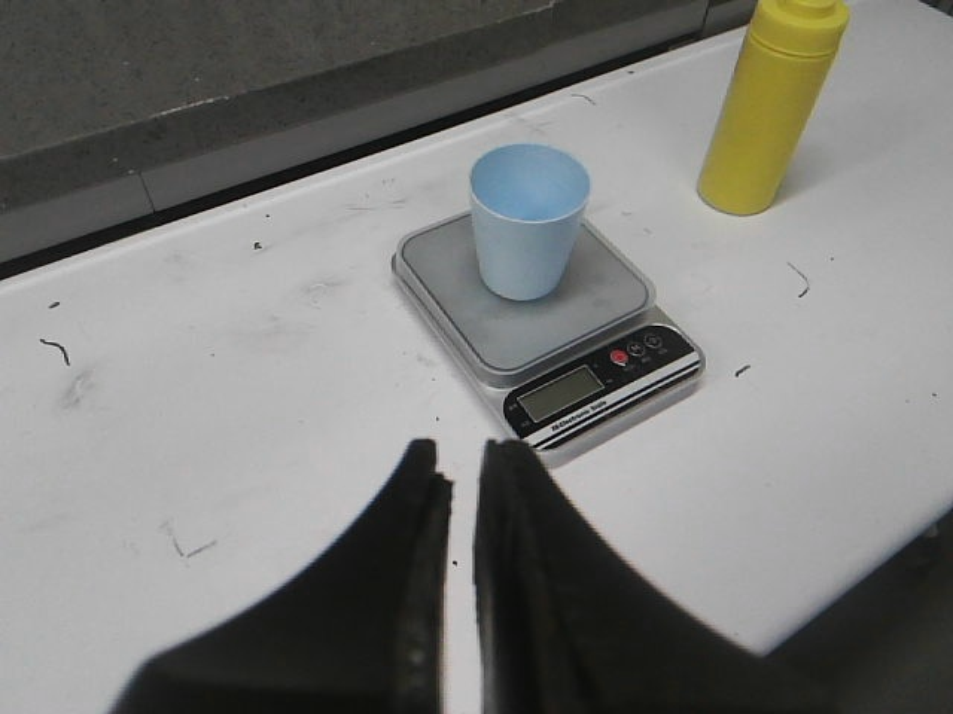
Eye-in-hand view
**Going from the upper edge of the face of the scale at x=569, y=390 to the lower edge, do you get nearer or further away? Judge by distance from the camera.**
nearer

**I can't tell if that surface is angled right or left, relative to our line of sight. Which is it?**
right

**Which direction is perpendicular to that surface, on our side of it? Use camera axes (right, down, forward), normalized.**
[0.09, -0.54, -0.84]

